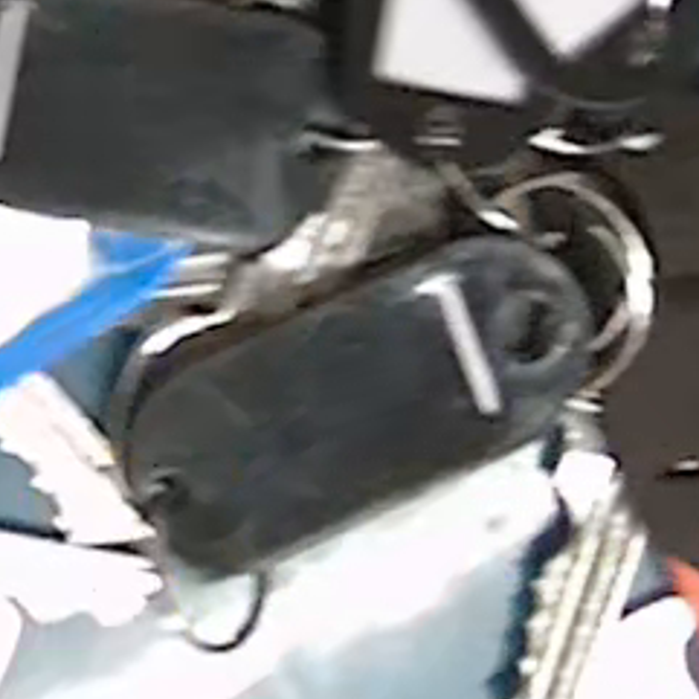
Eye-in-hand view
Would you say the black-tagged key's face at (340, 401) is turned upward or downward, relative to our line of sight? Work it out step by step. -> Normal (right, down, forward): [0.29, 0.25, -0.92]
Result: down
